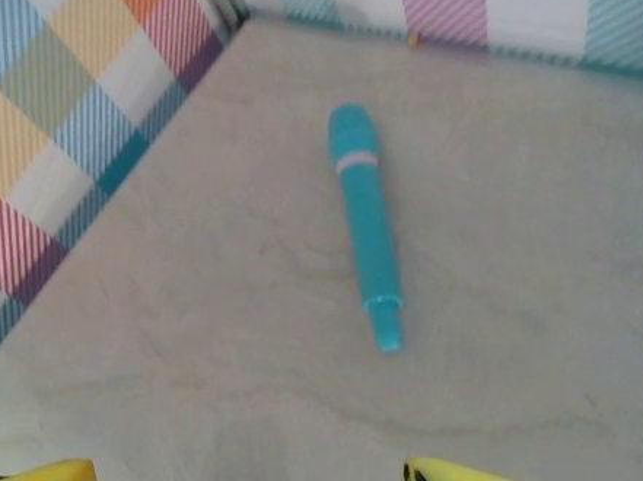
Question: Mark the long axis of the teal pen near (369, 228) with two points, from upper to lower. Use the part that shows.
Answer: (344, 104) and (392, 350)

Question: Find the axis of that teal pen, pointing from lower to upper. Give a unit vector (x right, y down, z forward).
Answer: [-0.13, -0.87, 0.47]

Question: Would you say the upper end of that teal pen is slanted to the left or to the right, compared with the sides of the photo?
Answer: Left.

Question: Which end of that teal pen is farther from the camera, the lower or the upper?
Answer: Upper.

